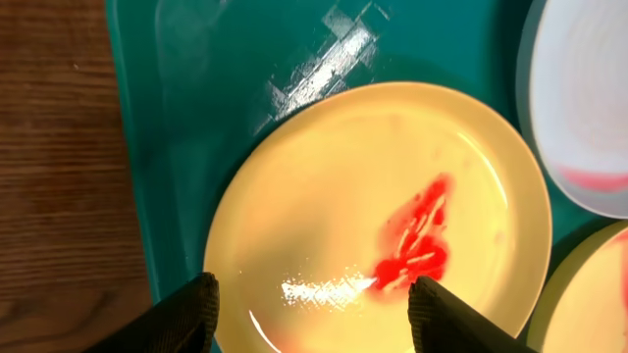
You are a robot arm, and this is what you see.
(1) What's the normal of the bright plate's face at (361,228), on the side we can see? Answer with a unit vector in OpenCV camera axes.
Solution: x=0.17, y=0.21, z=-0.96
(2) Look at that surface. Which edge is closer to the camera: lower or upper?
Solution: Upper
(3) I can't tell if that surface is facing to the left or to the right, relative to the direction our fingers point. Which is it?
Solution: Right
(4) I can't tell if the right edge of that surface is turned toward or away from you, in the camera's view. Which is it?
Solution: Away
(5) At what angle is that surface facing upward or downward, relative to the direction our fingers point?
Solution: 14° up
